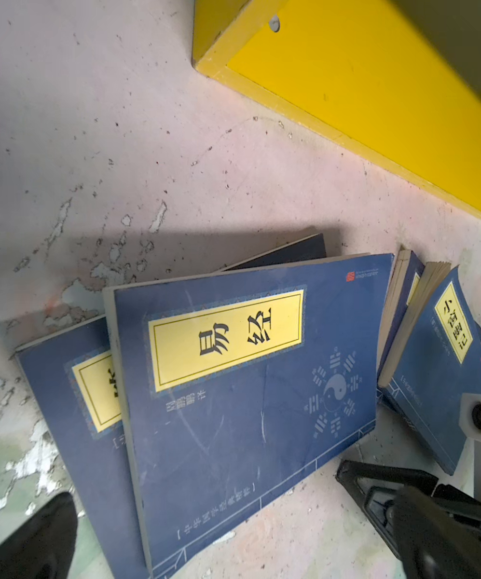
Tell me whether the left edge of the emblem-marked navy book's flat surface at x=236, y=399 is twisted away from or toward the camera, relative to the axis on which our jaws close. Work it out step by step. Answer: Normal (right, down, forward): (0.59, 0.09, -0.80)
Line between the fingertips: (1.00, 0.00, 0.03)
Result: toward
